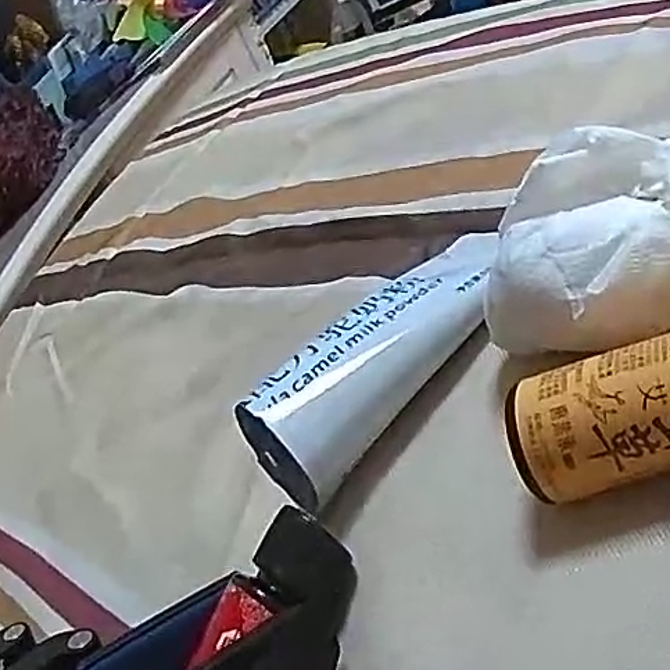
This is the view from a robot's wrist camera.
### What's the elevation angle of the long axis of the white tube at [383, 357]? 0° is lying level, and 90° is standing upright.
11°

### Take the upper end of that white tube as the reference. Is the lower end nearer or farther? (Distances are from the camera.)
Nearer

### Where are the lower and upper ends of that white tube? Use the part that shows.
[274, 481] and [502, 241]

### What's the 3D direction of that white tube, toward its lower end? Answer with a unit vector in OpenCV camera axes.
[-0.69, 0.59, -0.43]

